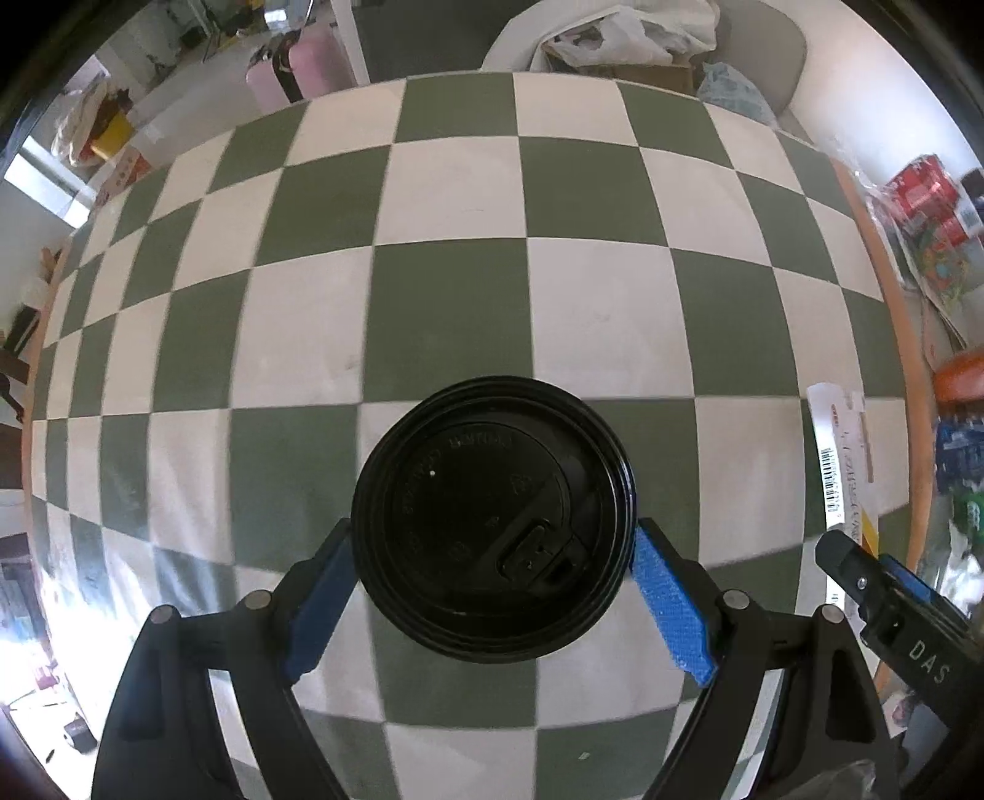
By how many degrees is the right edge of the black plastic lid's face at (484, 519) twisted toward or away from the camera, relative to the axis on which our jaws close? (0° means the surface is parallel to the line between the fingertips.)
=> toward by 2°
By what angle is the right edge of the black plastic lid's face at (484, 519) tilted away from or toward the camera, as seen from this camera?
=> toward by 4°
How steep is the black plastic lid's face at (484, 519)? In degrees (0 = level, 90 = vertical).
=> 3°
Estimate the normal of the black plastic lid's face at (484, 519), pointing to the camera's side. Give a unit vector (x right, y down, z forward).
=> (-0.05, -0.24, -0.97)
